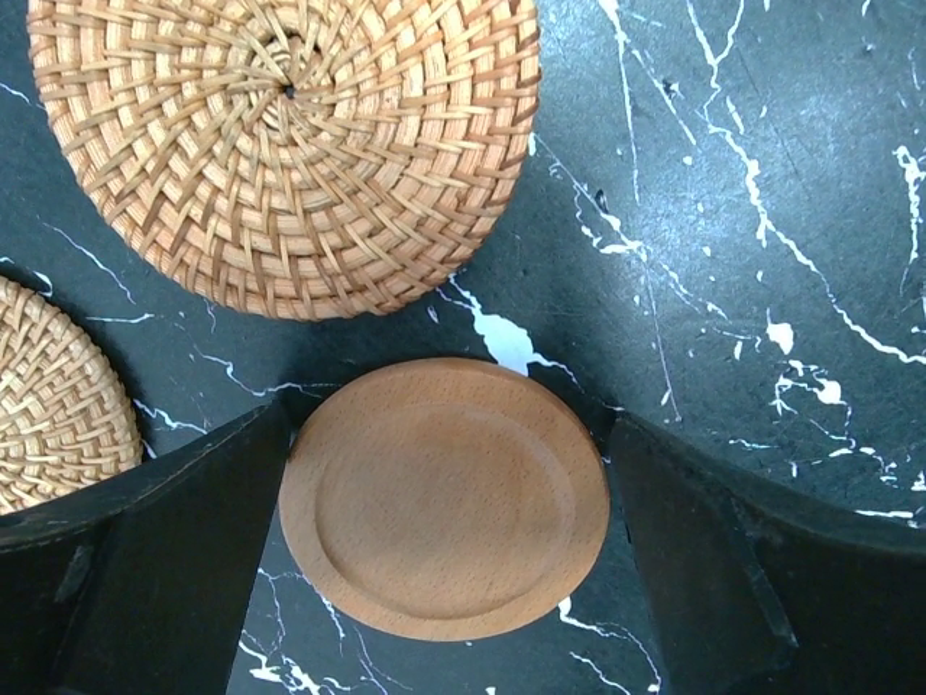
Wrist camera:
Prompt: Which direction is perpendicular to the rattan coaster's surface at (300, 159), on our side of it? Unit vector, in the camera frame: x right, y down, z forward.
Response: x=0.00, y=0.33, z=-0.94

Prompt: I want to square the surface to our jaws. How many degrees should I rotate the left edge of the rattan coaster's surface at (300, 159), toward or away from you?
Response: 0°

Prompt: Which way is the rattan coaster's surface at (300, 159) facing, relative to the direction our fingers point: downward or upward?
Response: up

